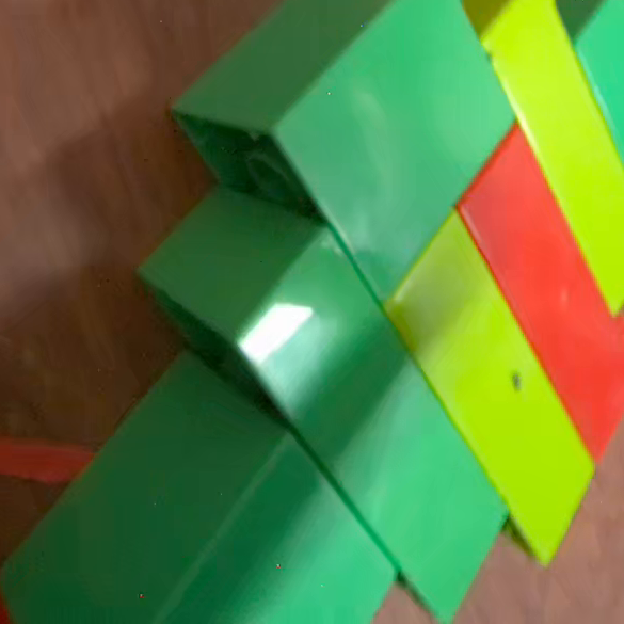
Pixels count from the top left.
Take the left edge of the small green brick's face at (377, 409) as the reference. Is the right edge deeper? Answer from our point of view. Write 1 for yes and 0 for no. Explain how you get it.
Normal (right, down, forward): x=0.54, y=0.28, z=-0.80
Result: 1
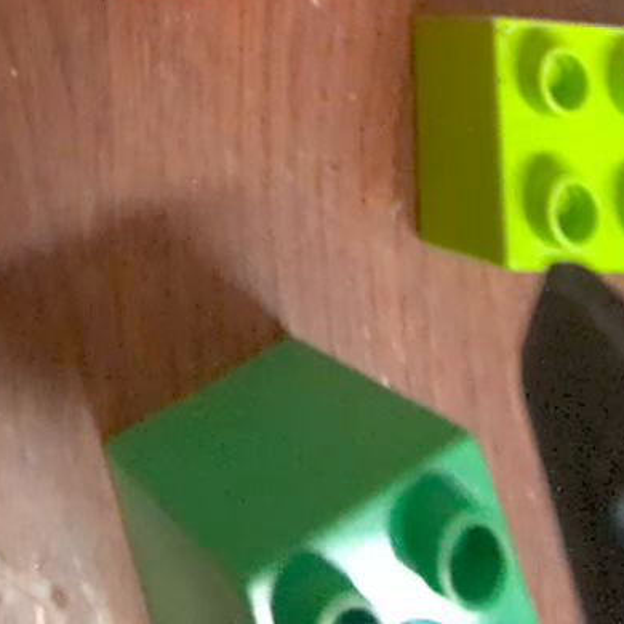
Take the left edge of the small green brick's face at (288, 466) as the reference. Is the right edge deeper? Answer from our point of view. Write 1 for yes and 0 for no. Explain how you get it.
Normal (right, down, forward): x=-0.28, y=-0.88, z=-0.38
Result: 0
